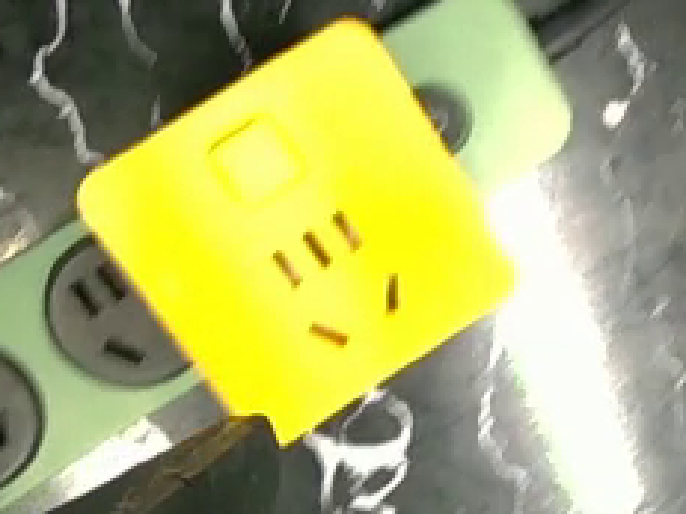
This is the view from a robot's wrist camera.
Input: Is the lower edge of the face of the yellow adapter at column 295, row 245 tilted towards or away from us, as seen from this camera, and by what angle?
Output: Away by 8 deg
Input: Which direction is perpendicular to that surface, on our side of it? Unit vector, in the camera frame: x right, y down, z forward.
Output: (0.07, 0.15, -0.99)
